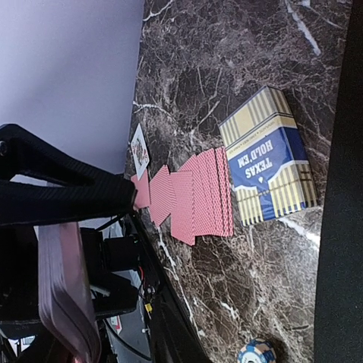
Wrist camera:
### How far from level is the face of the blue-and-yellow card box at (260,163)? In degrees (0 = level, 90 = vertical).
0°

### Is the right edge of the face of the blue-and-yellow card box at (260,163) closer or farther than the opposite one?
closer

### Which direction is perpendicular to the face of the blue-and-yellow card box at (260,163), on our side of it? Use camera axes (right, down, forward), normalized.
x=-0.87, y=0.04, z=-0.50

